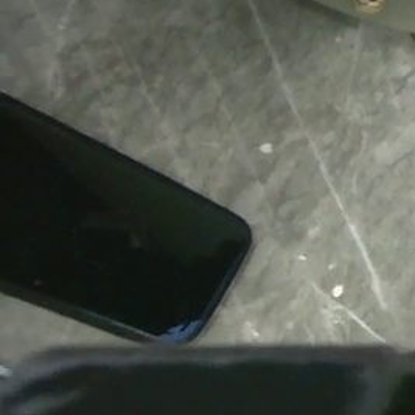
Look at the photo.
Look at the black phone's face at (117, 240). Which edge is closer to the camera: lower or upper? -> Lower.
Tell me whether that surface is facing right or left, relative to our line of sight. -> Right.
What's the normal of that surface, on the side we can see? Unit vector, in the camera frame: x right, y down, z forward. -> [0.34, -0.26, -0.90]
